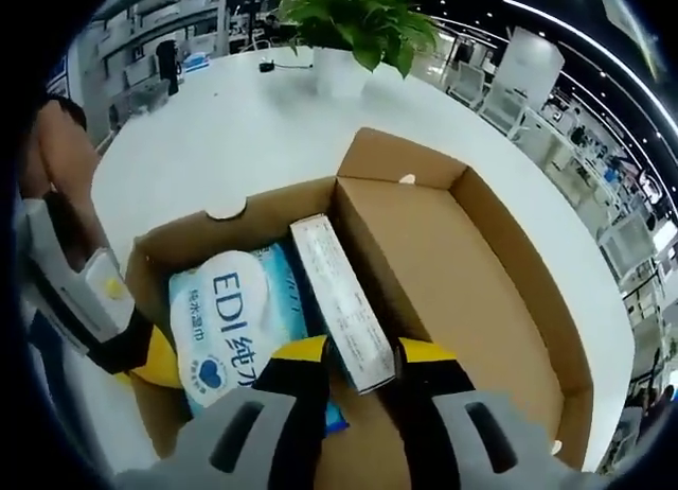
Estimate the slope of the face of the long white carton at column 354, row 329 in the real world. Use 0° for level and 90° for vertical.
6°.
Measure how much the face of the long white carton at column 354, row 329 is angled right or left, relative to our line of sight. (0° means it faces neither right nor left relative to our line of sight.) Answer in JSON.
{"direction": "right", "degrees": 6}
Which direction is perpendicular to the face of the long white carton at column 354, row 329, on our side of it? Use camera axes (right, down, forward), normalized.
[0.04, -0.48, -0.87]
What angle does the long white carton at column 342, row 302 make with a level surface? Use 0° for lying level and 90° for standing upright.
1°.
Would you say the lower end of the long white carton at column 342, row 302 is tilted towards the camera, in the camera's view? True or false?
True.
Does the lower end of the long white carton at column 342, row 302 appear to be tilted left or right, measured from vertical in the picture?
Right.
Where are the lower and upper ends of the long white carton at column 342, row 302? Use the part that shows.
column 381, row 386 and column 308, row 217
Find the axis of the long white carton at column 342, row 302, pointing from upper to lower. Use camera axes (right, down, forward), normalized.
[0.36, 0.81, -0.45]
